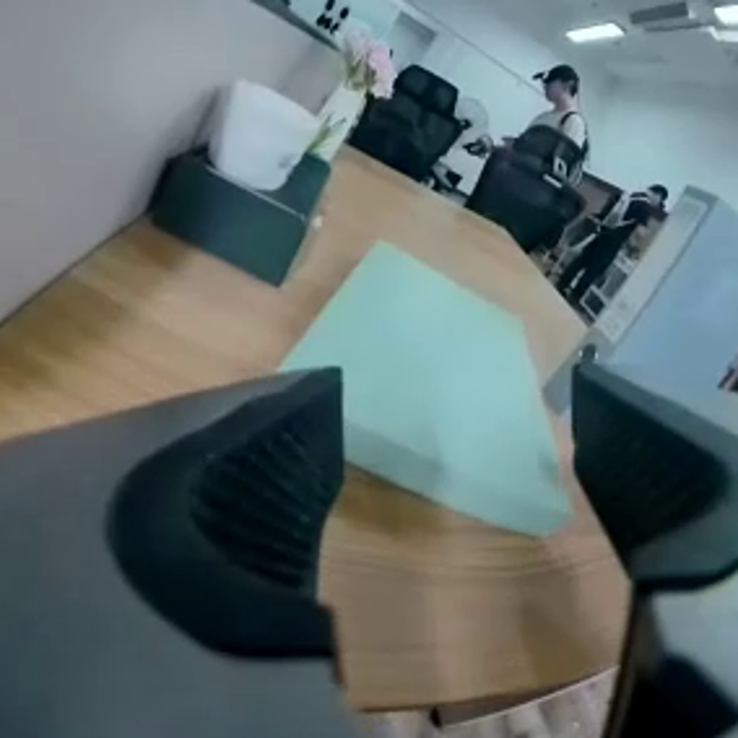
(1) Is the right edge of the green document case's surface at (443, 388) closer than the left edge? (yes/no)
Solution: no
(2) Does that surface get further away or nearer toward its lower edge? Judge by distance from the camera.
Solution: nearer
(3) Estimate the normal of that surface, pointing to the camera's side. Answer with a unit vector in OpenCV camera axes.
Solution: [0.44, -0.67, -0.60]
